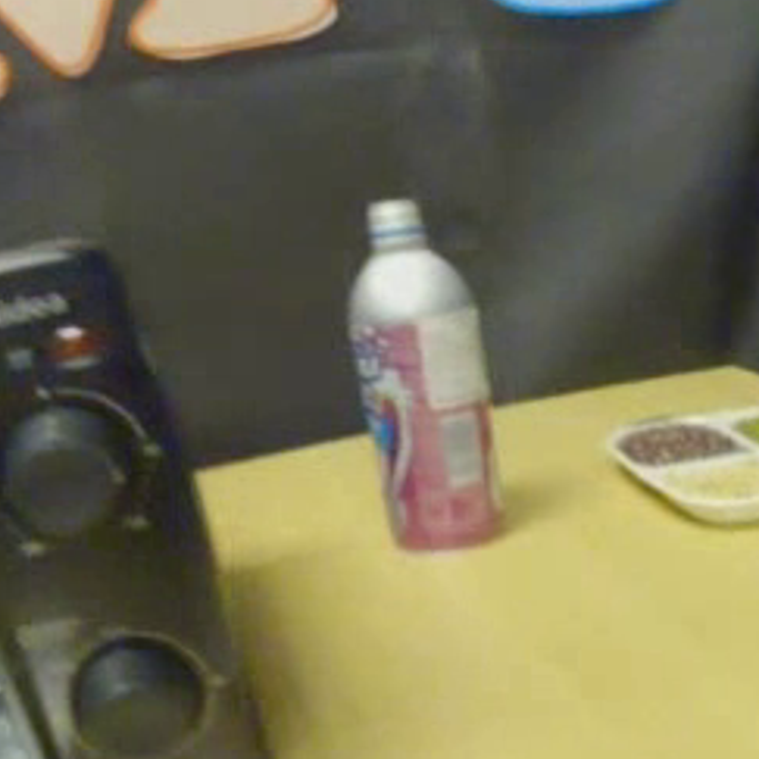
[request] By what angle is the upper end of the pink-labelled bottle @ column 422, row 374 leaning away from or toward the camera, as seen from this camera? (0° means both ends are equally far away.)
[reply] 5 degrees toward
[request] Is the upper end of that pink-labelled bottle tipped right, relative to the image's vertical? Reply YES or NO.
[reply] NO
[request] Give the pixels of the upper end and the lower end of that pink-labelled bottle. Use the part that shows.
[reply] column 389, row 200 and column 453, row 549
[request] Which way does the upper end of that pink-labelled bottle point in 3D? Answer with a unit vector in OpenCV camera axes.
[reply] [-0.16, -0.98, -0.08]
